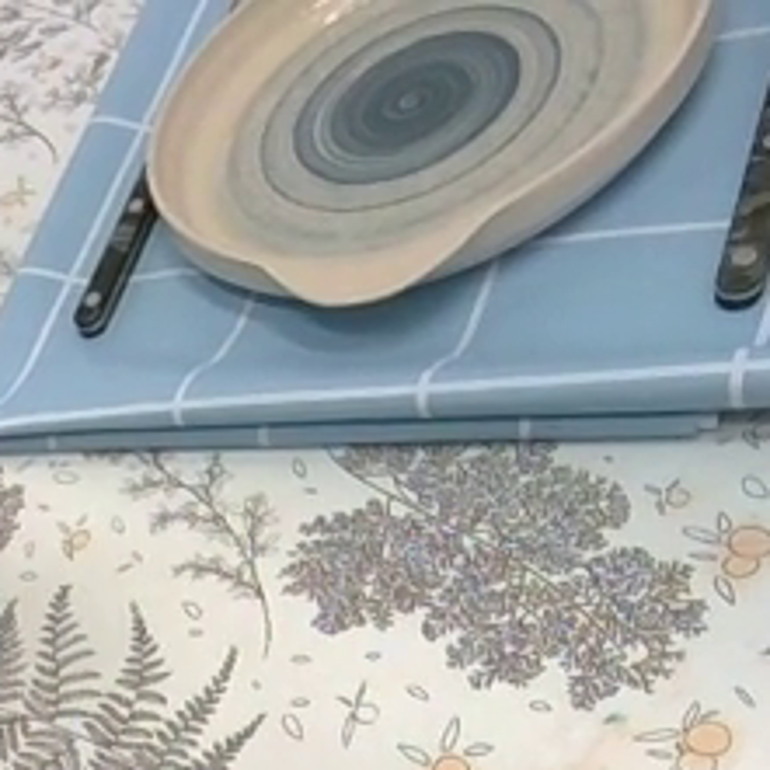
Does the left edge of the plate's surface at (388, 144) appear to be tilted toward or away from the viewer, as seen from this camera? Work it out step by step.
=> Normal (right, down, forward): x=-0.25, y=-0.69, z=-0.68
Result: away
